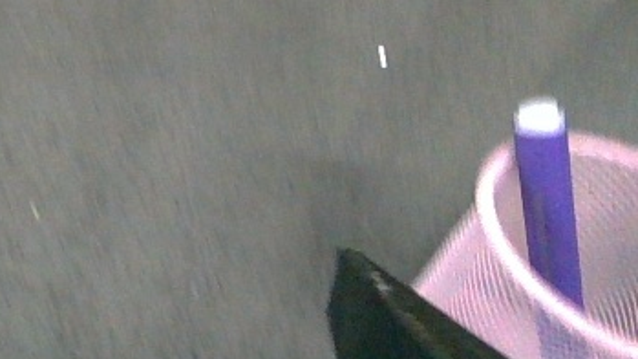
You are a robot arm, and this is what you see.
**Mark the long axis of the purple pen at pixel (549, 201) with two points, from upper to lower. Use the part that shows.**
(538, 98) and (560, 307)

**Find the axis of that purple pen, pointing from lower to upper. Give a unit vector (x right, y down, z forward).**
[-0.14, -0.93, -0.33]

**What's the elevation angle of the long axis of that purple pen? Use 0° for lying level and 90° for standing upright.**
58 degrees

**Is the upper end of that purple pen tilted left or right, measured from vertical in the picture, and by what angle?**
left by 6 degrees

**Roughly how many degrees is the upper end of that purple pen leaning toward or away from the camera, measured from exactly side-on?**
toward by 22 degrees

